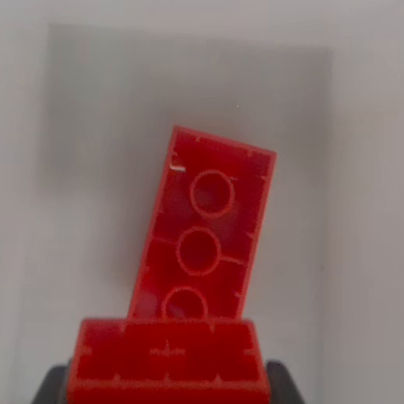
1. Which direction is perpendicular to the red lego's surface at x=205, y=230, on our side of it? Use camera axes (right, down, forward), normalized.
x=0.02, y=0.08, z=-1.00
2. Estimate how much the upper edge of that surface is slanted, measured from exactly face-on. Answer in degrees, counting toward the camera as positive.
7
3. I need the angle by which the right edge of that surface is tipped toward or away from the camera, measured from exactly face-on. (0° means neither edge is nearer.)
Away by 2°
